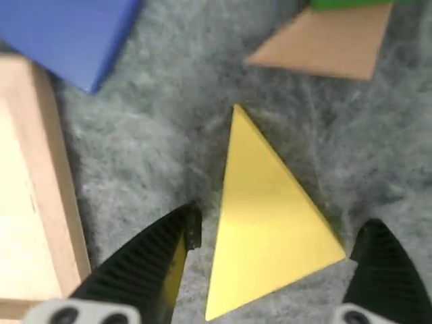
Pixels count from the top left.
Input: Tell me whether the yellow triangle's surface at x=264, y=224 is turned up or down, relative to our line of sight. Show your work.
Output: Normal (right, down, forward): [-0.10, 0.40, -0.91]
Result: Down
